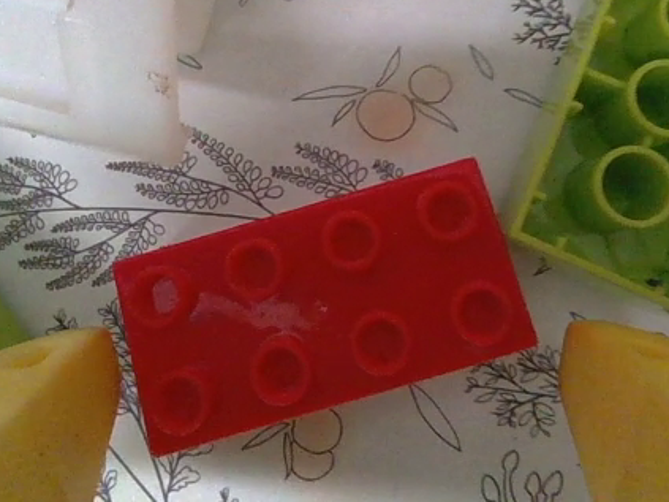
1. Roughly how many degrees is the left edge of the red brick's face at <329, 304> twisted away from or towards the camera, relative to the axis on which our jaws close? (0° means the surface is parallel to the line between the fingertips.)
Away by 1 deg
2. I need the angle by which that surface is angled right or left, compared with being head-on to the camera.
Left by 2 deg
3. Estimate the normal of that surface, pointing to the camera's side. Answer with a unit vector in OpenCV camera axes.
x=-0.02, y=0.07, z=-1.00
